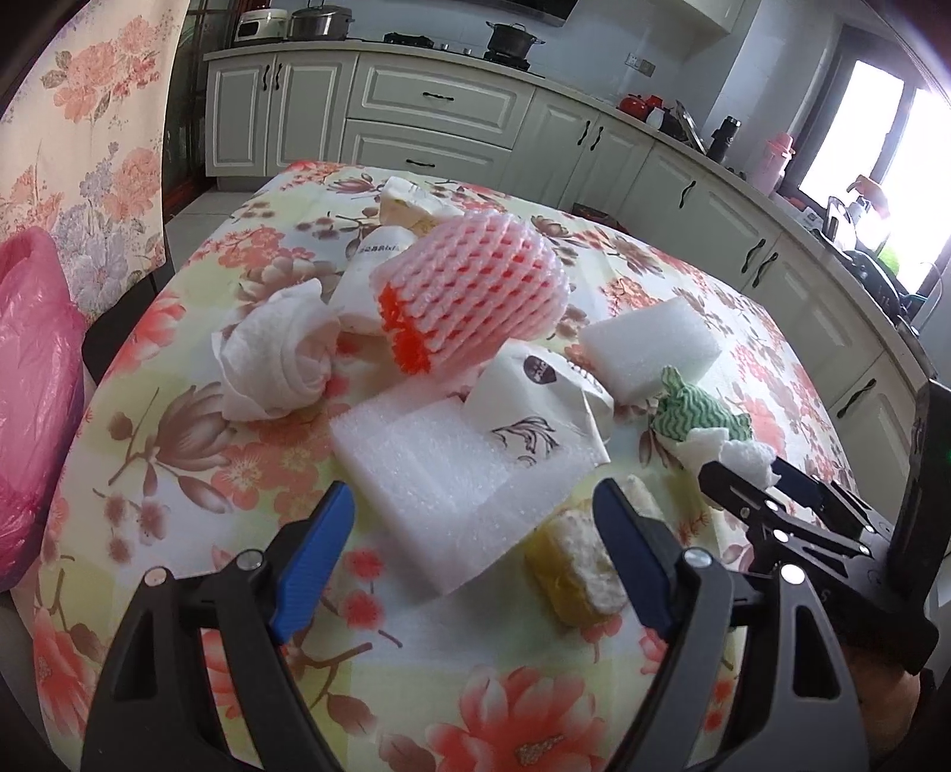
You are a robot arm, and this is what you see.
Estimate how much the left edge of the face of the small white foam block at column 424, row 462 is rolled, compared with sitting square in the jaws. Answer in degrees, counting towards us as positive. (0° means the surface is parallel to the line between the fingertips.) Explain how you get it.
Normal (right, down, forward): (0.16, -0.70, -0.69)
Line between the fingertips: (1.00, 0.01, 0.02)
Result: 8
